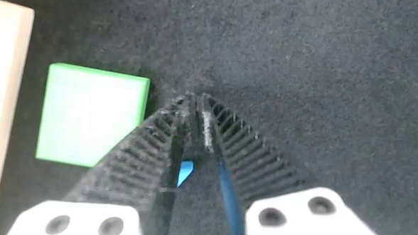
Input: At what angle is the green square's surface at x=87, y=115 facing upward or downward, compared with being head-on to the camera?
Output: 11° down
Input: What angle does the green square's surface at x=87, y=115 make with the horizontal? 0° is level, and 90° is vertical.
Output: 3°
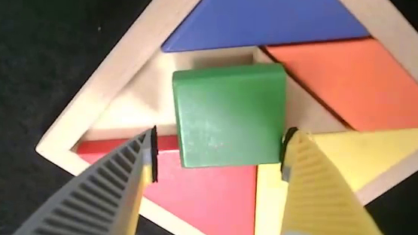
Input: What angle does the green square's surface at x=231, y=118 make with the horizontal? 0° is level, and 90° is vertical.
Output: 3°
